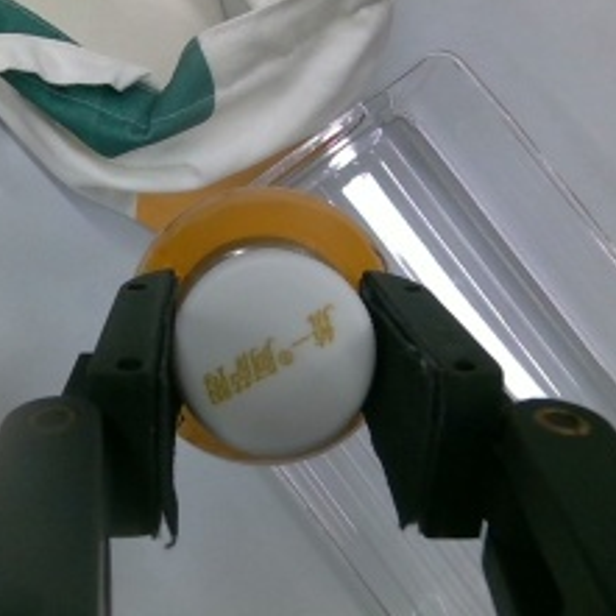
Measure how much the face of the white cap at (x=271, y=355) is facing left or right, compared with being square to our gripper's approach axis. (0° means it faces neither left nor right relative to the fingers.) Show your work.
Normal (right, down, forward): (0.16, 0.02, -0.99)
Fingers: (-0.15, -0.35, 0.93)
Result: 0°.
